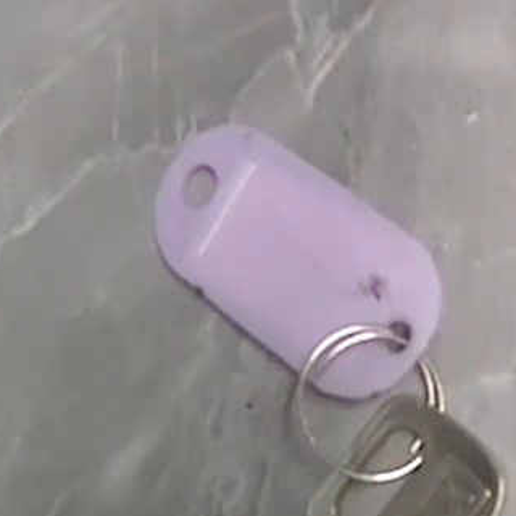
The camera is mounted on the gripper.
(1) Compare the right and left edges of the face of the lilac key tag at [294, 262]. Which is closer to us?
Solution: the right edge
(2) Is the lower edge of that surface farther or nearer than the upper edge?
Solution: nearer
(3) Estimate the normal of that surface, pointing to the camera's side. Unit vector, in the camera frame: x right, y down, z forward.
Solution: x=-0.50, y=-0.20, z=-0.84
